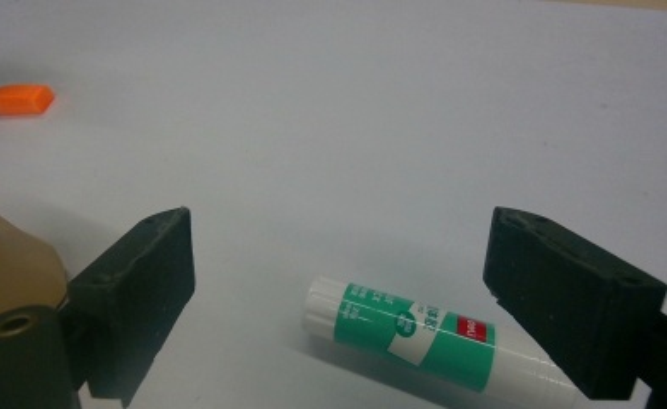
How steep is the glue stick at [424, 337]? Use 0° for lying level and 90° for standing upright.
1°
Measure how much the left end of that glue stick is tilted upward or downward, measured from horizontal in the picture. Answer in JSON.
{"direction": "up", "degrees": 18}
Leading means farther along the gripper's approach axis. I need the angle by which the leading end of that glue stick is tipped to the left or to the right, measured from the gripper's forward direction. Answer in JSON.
{"direction": "left", "degrees": 69}
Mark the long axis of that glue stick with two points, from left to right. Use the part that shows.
[306, 298] and [576, 388]
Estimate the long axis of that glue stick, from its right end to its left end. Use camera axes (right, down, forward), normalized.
(-0.95, -0.24, 0.22)
